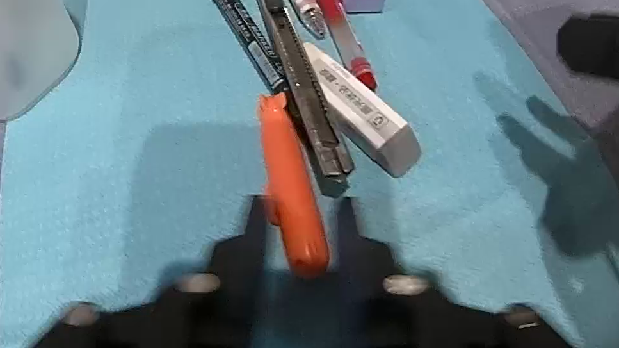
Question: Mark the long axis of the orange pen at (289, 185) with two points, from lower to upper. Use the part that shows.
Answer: (311, 276) and (268, 94)

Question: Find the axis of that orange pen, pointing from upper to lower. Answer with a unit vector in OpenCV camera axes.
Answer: [0.23, 0.88, -0.42]

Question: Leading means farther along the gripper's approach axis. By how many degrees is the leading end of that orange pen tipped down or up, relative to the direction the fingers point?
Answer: 40° up

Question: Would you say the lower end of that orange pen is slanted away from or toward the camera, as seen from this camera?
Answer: toward

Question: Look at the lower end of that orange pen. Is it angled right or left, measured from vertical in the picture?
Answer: right

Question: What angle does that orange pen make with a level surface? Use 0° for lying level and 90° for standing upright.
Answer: 1°

